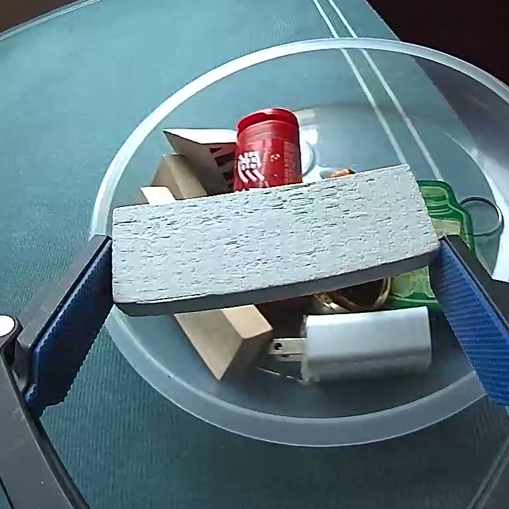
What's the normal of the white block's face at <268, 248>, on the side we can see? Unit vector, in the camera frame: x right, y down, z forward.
[-0.06, -0.39, -0.92]

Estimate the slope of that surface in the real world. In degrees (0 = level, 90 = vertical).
13°

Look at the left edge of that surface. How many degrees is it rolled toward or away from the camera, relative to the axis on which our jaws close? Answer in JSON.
{"direction": "away", "degrees": 1}

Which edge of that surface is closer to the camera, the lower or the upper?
The lower edge

